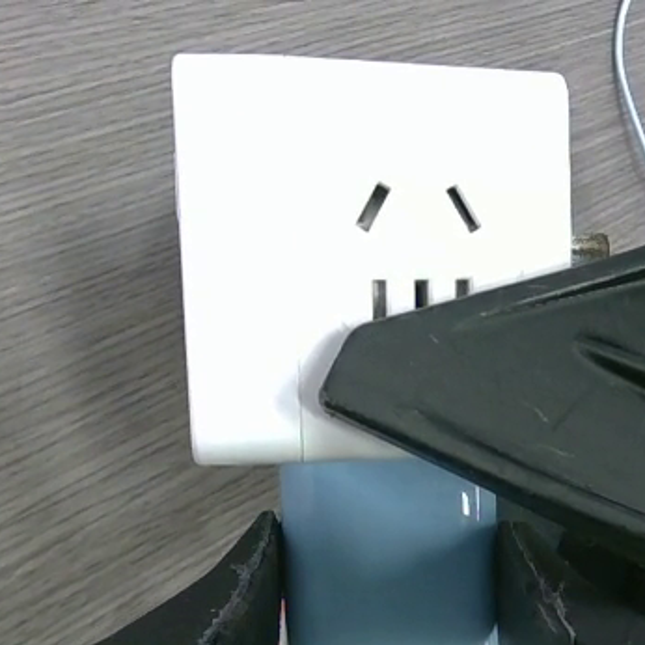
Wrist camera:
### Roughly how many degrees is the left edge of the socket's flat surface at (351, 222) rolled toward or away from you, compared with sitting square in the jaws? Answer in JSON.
{"direction": "toward", "degrees": 10}

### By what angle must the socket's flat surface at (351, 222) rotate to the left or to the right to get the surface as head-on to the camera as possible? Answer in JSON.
{"turn": "left", "degrees": 6}

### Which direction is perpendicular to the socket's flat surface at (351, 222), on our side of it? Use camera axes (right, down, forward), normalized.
(0.06, -0.05, -1.00)

